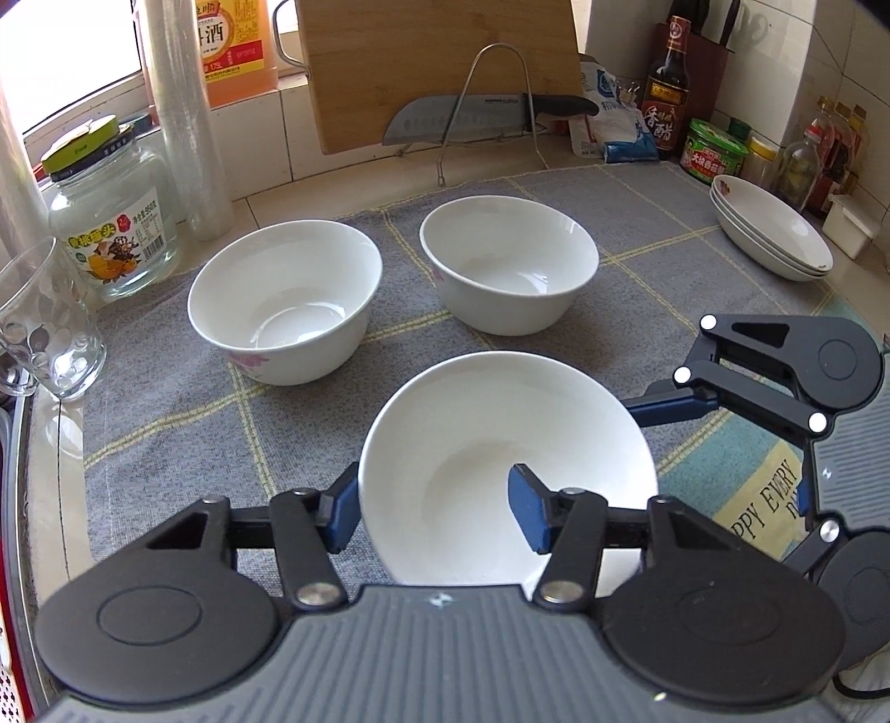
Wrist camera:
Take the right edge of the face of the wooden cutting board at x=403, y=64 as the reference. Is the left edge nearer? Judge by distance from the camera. Yes.
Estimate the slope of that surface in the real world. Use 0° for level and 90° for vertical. 71°.
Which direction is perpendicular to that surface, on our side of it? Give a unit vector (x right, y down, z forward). x=0.56, y=0.40, z=-0.72
